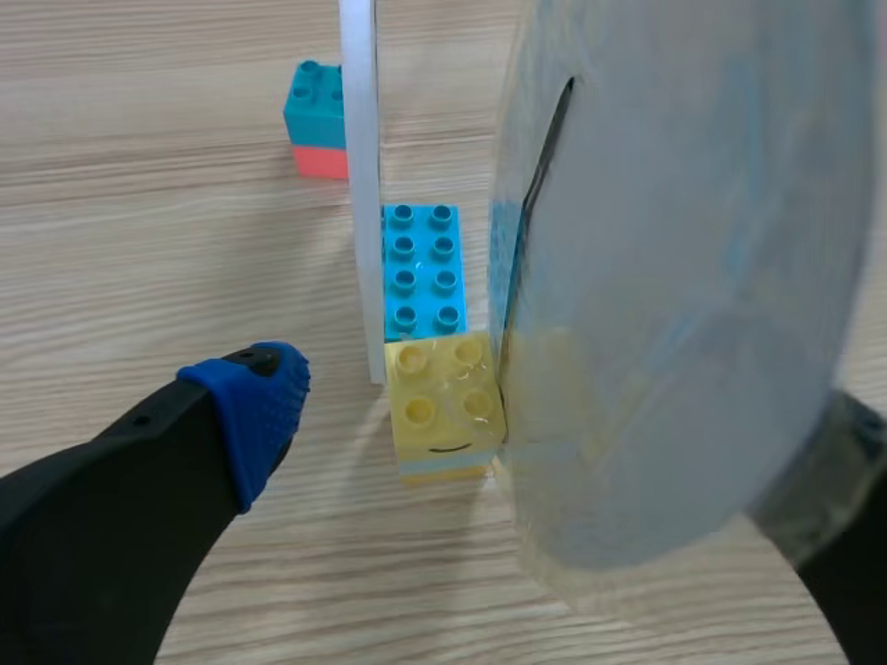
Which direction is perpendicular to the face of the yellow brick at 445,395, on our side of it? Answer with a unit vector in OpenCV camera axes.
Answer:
[0.00, -0.31, -0.95]
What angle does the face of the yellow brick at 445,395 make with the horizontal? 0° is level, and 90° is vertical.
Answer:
9°
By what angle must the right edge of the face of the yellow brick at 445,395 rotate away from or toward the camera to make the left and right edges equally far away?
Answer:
0°
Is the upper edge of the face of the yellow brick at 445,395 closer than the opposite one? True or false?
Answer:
false
